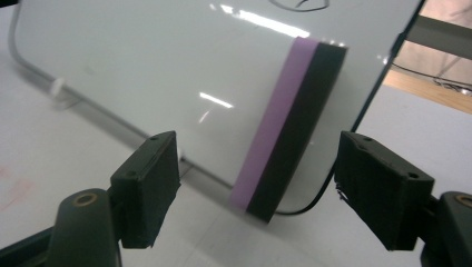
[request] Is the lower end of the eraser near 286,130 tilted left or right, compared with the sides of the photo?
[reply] Left
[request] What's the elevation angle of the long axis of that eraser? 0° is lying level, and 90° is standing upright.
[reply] 45°
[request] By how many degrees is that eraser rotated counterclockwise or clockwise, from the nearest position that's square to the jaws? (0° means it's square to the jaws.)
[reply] 22° clockwise
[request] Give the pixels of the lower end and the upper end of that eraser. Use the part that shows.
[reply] 250,214 and 324,39
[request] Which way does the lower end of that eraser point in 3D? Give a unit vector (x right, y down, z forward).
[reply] (-0.37, 0.92, 0.08)
